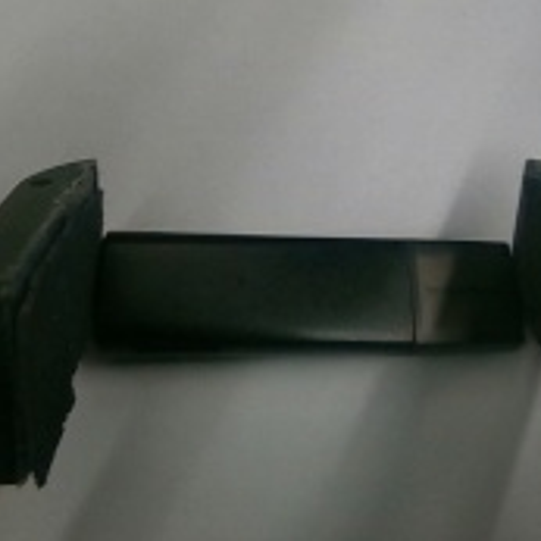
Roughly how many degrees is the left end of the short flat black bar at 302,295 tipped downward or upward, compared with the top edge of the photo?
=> 2° up.
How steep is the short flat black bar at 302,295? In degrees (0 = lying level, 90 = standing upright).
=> 2°.
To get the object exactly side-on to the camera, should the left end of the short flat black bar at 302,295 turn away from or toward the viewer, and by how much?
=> Turn it 6° away from the viewer.
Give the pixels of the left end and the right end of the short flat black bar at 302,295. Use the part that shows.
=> 95,288 and 519,301
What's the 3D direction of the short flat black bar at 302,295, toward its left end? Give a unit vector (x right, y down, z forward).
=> (-1.00, -0.03, -0.04)
